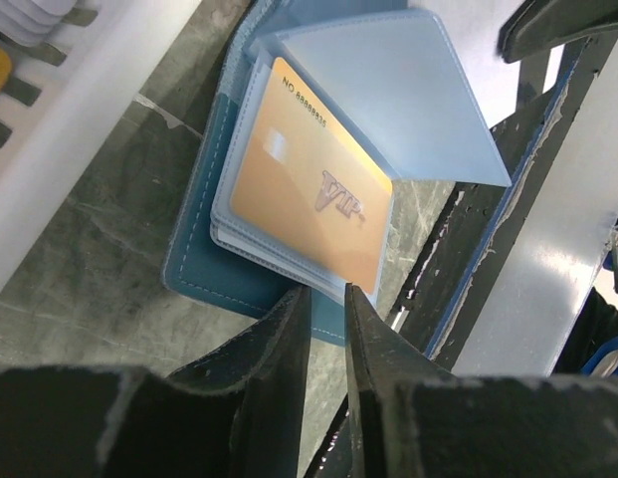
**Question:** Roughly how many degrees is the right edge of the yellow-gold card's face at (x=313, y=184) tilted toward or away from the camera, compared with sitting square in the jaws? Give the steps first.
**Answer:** Normal (right, down, forward): (0.78, 0.02, -0.63)
Line between the fingertips: (1.00, 0.01, -0.09)
Result: 56° away

